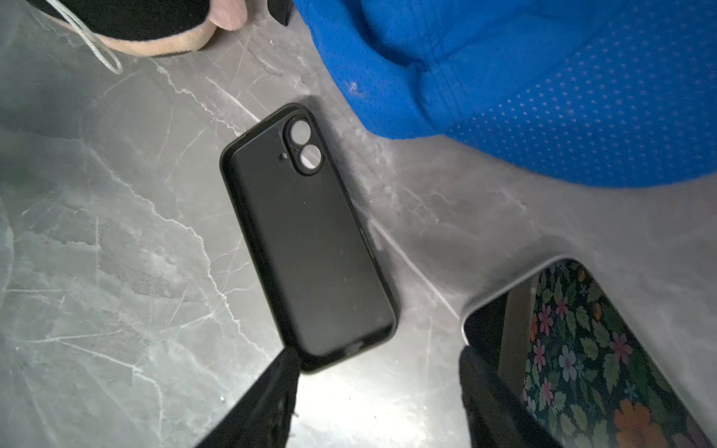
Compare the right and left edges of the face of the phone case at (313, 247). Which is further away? left
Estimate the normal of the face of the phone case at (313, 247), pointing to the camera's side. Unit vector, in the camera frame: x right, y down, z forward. x=-0.24, y=-0.04, z=-0.97
